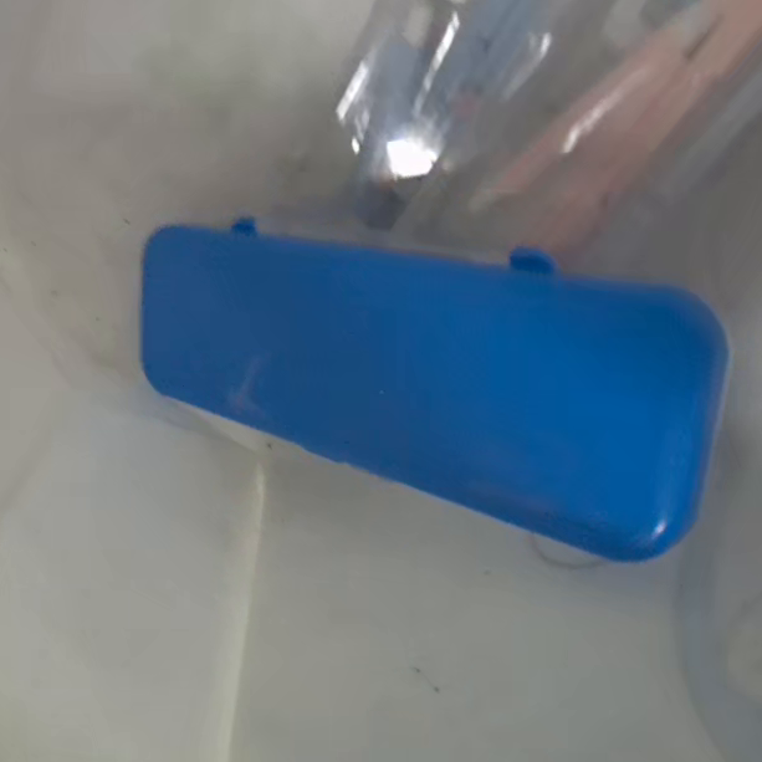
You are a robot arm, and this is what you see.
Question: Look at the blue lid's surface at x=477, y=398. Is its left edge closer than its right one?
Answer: nope

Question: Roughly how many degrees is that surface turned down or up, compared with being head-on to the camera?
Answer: down by 5 deg

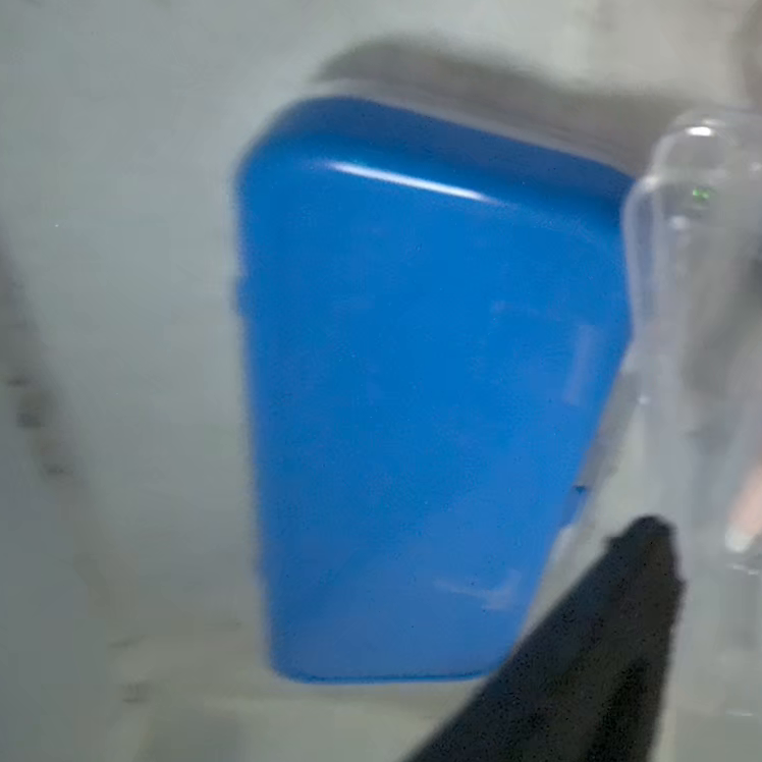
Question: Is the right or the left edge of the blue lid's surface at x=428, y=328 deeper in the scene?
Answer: left

